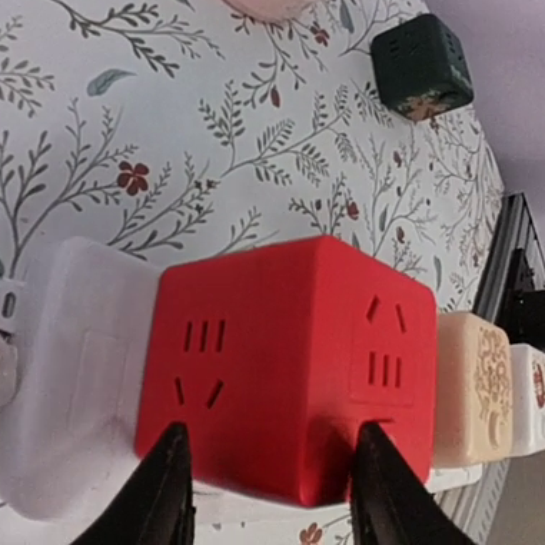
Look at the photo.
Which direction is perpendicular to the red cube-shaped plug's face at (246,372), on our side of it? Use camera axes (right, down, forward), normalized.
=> (-0.65, -0.27, -0.71)
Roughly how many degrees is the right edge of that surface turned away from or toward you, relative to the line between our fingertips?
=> 41° toward.
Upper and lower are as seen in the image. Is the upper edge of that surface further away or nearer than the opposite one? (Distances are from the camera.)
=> Further away.
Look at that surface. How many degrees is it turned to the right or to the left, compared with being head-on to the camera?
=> 44° left.
